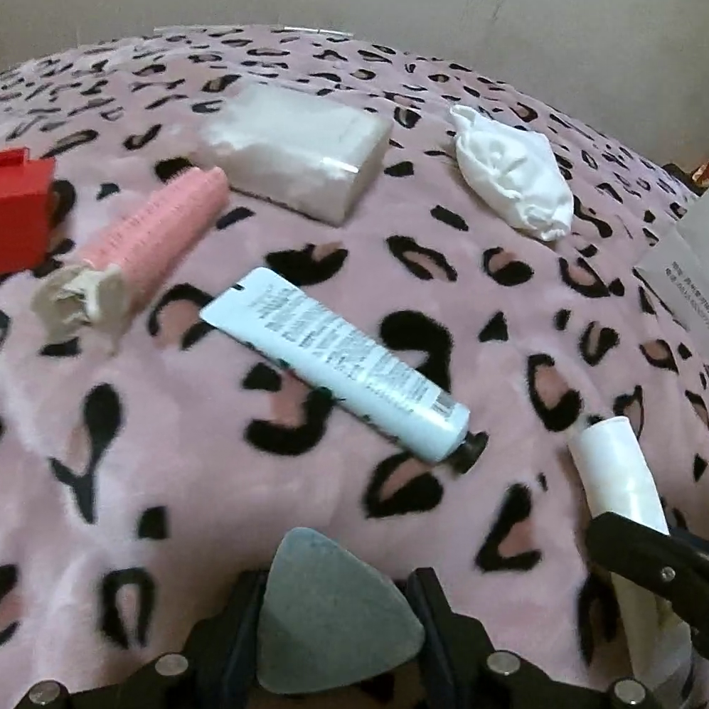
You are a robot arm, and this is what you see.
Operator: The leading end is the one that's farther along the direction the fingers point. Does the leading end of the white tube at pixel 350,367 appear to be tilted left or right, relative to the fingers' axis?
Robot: left
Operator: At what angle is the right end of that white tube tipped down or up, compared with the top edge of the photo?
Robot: down by 35 degrees
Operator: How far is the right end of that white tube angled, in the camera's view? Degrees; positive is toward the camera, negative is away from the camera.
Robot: 14
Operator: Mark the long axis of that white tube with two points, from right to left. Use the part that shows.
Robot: 476,459 and 220,281
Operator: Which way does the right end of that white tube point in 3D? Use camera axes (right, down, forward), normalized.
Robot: x=0.80, y=0.56, z=-0.22
